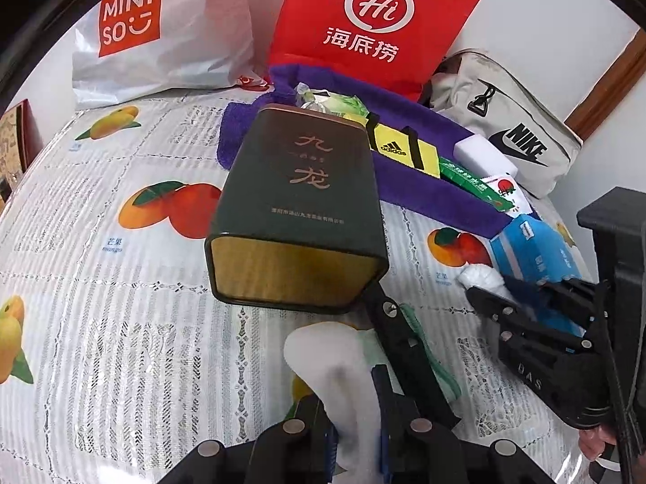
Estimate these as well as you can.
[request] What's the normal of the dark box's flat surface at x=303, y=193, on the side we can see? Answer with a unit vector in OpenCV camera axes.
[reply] [0.26, -0.58, -0.77]
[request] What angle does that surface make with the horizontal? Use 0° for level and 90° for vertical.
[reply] 1°
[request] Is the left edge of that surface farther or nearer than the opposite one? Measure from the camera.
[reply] nearer
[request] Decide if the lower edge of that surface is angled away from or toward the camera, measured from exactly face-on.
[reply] toward the camera
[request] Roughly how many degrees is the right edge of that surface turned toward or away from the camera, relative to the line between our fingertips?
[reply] 20° away from the camera
